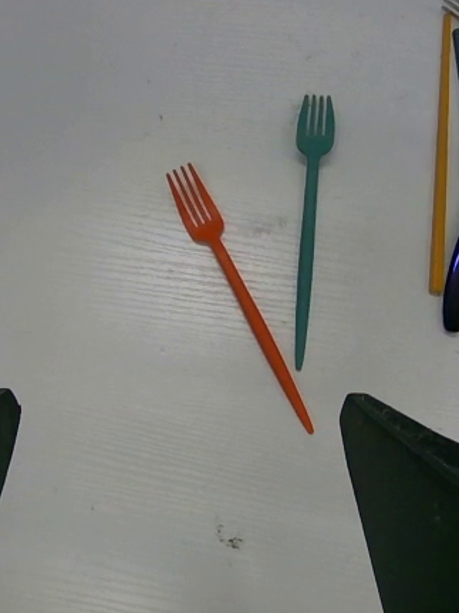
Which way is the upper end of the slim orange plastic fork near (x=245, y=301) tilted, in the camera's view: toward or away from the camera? Away from the camera.
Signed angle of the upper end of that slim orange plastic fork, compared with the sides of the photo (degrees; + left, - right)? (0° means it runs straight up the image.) 28
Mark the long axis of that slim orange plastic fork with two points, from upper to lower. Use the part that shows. (x=175, y=169) and (x=313, y=432)
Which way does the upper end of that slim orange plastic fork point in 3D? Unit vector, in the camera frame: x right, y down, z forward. x=-0.45, y=-0.86, z=0.22
